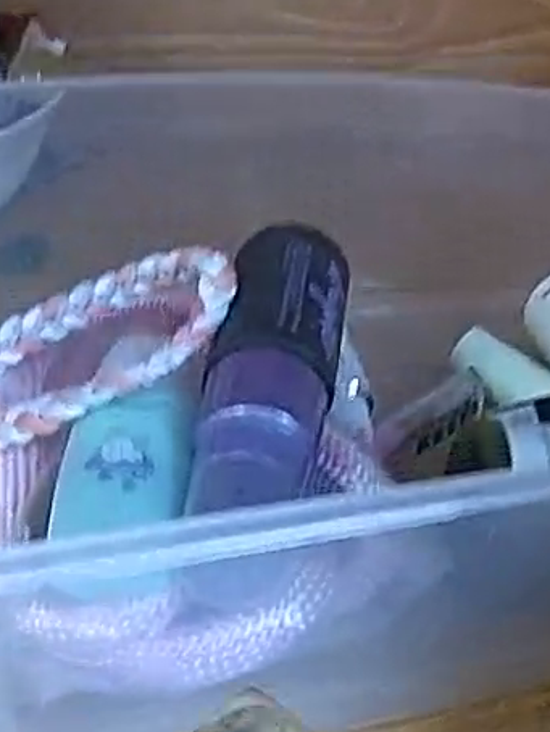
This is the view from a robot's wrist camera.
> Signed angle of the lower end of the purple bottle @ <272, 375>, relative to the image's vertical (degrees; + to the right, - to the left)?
-11
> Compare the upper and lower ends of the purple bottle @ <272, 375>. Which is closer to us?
the lower end
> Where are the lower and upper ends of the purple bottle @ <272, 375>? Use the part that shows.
<243, 525> and <301, 225>
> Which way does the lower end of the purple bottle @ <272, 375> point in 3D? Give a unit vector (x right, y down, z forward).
(-0.14, 0.72, -0.68)
